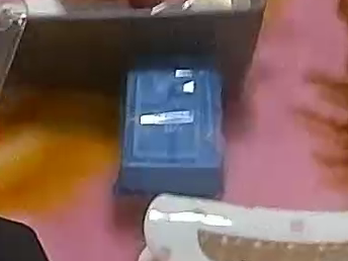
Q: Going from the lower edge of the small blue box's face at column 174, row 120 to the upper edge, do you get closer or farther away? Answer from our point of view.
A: farther away
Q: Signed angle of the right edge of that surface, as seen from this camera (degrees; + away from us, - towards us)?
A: 4
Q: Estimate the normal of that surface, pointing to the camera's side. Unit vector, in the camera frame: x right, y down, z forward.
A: (0.06, -0.56, -0.82)
